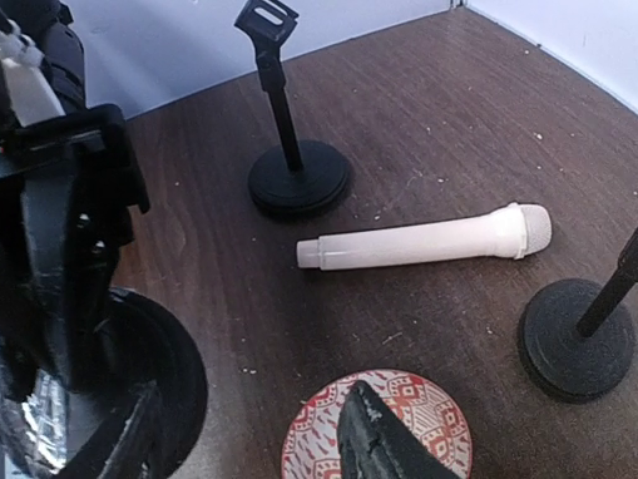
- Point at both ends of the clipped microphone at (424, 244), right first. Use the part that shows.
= (551, 227) and (297, 255)
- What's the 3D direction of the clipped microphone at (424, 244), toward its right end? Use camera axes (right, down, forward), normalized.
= (0.98, -0.08, -0.19)
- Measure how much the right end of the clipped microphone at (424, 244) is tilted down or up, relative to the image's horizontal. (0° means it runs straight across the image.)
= up by 6°
